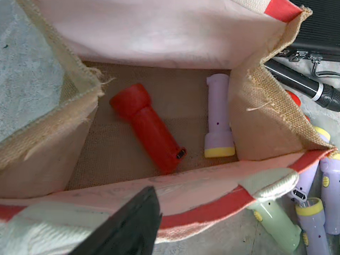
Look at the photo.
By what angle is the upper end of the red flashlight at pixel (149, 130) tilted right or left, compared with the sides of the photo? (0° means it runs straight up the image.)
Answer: 32 deg left
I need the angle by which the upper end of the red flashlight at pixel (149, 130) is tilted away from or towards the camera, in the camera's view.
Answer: 4 deg away
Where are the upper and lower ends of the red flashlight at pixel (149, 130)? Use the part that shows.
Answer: (123, 89) and (175, 171)
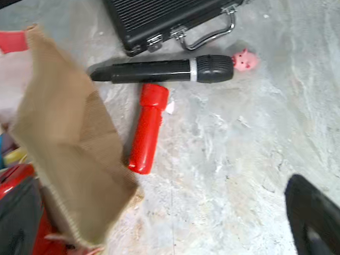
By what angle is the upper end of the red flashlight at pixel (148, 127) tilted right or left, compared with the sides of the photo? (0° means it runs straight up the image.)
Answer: 11 deg right
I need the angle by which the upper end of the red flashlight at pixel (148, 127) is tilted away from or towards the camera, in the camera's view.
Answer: 1 deg away
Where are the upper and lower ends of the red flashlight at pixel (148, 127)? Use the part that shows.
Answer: (156, 84) and (139, 173)
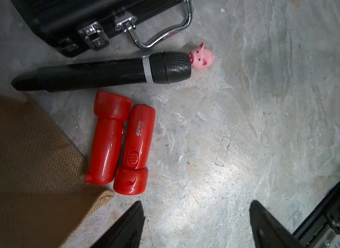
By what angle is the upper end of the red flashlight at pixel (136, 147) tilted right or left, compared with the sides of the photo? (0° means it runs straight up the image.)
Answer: 10 deg right
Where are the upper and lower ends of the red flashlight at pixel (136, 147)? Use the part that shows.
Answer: (144, 105) and (128, 195)
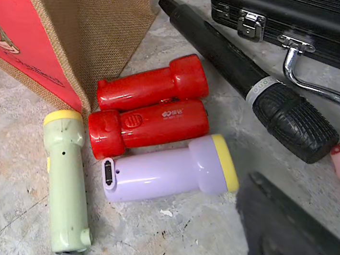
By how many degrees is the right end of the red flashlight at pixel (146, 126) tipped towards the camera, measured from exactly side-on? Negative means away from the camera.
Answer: 0
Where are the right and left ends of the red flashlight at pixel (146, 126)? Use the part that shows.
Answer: (206, 113) and (89, 139)
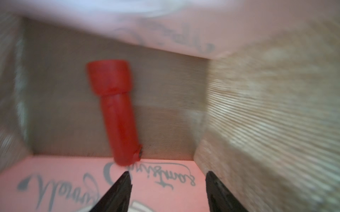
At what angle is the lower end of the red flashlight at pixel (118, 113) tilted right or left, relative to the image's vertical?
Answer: 11 deg right
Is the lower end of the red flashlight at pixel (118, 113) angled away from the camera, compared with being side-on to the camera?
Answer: yes
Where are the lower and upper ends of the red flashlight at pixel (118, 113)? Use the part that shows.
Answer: (128, 165) and (107, 59)
